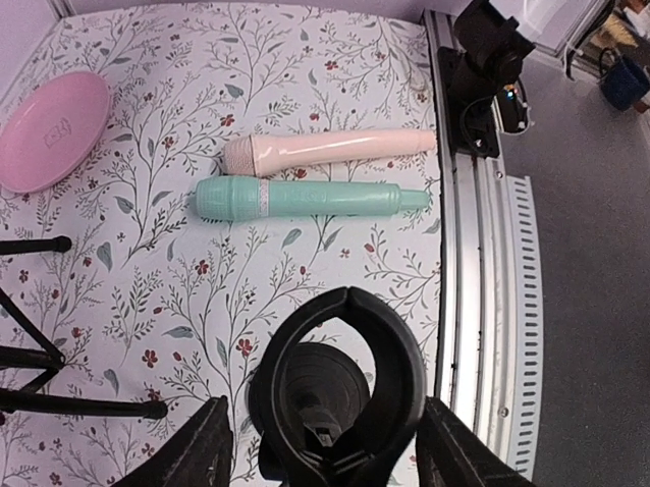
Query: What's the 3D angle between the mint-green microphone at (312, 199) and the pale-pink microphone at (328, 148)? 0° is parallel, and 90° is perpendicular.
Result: 11°.
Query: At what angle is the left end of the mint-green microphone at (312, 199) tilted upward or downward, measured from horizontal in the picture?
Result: Upward by 1°.
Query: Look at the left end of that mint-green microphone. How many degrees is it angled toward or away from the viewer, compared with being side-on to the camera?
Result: Toward the viewer by 10°.
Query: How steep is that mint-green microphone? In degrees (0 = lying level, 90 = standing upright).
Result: 6°.
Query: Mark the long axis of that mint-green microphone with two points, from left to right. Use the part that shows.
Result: (196, 198) and (429, 202)
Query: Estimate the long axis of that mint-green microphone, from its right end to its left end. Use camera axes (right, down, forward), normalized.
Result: x=-0.98, y=0.00, z=-0.19
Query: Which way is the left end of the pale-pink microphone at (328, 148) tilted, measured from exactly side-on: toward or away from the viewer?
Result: Toward the viewer.
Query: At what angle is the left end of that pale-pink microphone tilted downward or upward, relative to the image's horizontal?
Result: Downward by 6°.
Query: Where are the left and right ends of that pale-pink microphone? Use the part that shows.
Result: (221, 162) and (435, 140)
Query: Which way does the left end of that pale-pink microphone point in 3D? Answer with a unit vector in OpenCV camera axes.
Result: x=-0.95, y=0.18, z=-0.26
